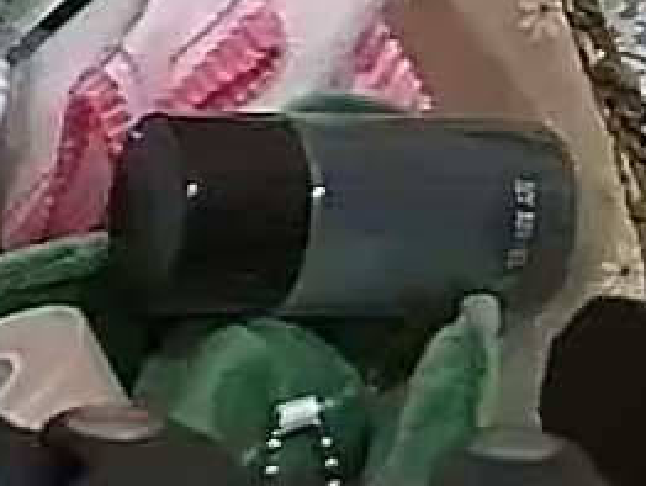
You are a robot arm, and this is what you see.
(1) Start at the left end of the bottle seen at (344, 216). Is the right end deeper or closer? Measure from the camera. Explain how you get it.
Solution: Ends: right (576, 211); left (109, 218)
Axis, left to right (right, down, forward): [0.86, 0.01, 0.51]
Result: Deeper
